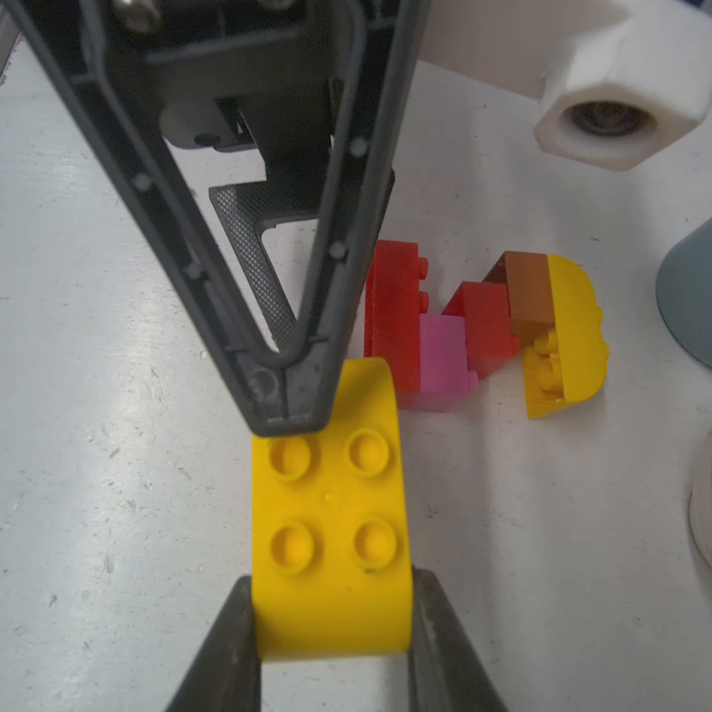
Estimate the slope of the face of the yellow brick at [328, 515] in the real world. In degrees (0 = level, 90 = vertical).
2 deg.
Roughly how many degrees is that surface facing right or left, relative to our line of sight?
6 deg right.
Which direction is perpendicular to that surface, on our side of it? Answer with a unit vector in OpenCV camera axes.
x=0.16, y=-0.30, z=-0.94
